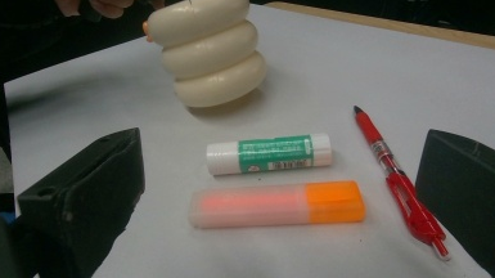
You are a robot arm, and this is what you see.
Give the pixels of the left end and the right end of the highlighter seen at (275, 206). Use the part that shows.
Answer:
(189, 211) and (363, 199)
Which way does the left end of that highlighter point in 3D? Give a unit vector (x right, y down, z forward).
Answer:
[-0.99, 0.09, 0.12]
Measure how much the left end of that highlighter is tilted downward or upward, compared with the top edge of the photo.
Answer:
Down by 4 degrees
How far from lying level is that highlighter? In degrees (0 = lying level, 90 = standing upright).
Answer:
1 degree
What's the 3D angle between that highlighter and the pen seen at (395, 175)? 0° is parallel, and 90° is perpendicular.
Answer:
88 degrees
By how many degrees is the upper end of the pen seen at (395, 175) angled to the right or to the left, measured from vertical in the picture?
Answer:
Left by 29 degrees
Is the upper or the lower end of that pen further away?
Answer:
Upper
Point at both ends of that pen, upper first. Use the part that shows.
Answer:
(356, 105) and (443, 261)
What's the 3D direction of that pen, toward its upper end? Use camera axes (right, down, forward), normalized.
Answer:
[0.00, -0.64, 0.77]
